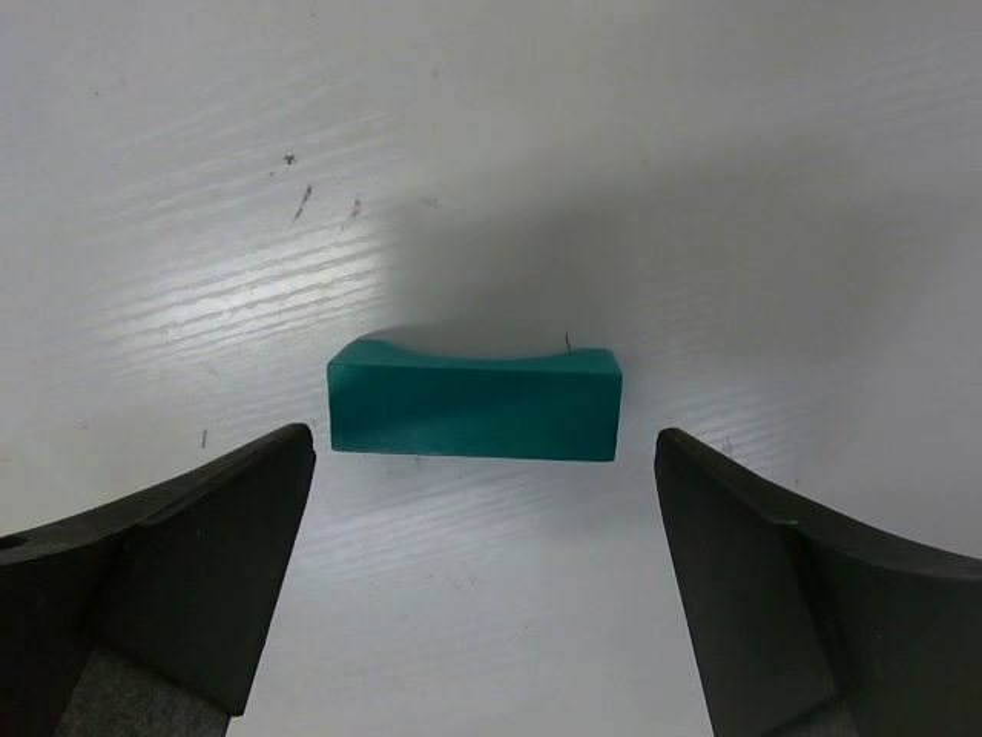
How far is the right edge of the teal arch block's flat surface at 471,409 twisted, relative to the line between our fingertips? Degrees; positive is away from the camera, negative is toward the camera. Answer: 1
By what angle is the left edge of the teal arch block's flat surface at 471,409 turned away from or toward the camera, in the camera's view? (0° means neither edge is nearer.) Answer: away from the camera by 3°
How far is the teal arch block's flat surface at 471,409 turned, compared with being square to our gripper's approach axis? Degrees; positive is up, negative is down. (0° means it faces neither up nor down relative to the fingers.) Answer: 34
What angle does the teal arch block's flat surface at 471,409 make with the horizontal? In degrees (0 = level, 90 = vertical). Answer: 3°
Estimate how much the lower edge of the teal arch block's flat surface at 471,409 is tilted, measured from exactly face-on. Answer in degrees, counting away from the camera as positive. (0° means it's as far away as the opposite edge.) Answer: 20
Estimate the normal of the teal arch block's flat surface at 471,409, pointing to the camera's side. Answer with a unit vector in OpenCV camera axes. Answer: [-0.02, 0.28, -0.96]
